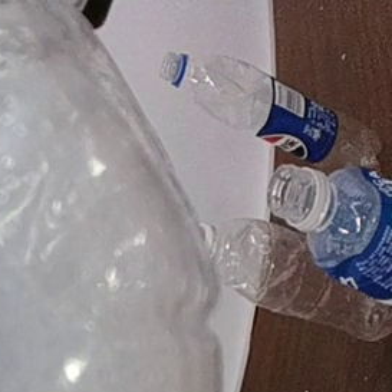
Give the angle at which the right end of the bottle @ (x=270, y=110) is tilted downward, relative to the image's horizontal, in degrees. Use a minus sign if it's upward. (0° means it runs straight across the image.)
27
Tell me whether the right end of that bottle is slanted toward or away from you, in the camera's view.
away
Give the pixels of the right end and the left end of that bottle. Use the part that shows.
(x=374, y=171) and (x=162, y=62)
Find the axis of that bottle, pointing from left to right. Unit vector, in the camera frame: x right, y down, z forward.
x=0.89, y=0.35, z=0.28
